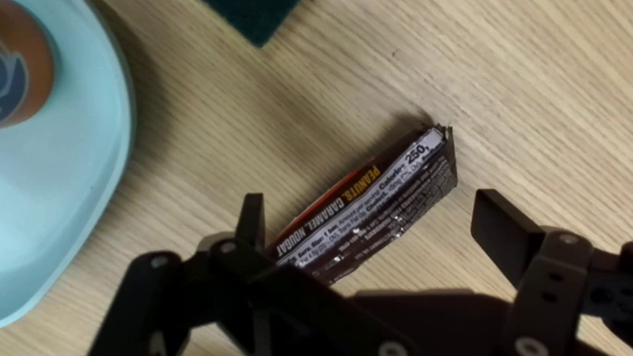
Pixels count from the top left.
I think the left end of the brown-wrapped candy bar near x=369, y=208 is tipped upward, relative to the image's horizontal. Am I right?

No.

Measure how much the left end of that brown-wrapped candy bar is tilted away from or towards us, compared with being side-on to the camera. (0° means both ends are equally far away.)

9° away.

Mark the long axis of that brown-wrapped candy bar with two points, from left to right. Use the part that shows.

x=284, y=277 and x=459, y=137

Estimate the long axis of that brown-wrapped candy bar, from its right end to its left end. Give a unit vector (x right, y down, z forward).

(-0.74, 0.64, 0.20)

